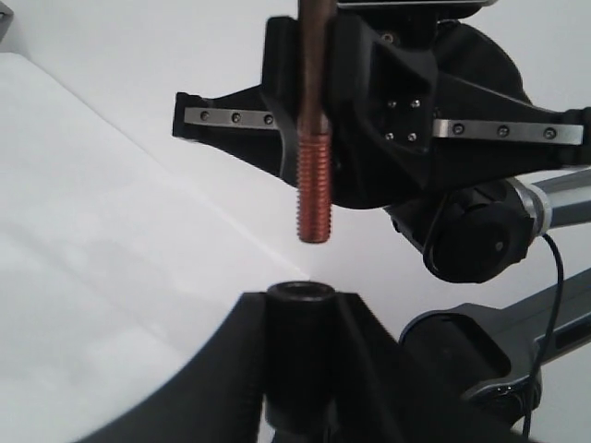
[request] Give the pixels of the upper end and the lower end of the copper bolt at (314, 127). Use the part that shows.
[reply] (313, 0) and (315, 243)
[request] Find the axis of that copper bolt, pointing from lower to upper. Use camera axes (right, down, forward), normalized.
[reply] (-0.02, -0.97, -0.24)
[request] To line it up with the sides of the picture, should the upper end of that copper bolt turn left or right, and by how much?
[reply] turn it right by 1 degree
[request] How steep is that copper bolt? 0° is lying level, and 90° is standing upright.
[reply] 52 degrees
